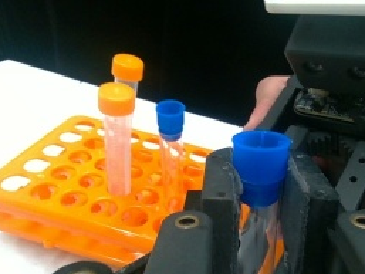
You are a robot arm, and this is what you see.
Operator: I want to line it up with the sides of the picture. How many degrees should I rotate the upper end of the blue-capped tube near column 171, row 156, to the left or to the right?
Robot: 0°
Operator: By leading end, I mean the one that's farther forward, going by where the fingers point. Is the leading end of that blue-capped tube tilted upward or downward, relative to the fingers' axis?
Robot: Downward
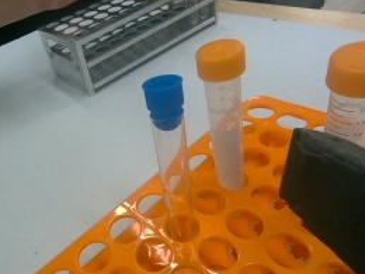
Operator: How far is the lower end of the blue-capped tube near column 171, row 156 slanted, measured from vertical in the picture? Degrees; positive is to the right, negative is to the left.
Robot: 9
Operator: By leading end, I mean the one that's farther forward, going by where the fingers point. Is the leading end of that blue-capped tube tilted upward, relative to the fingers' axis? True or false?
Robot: False
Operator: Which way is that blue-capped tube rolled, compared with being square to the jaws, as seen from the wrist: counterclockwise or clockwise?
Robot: Counterclockwise
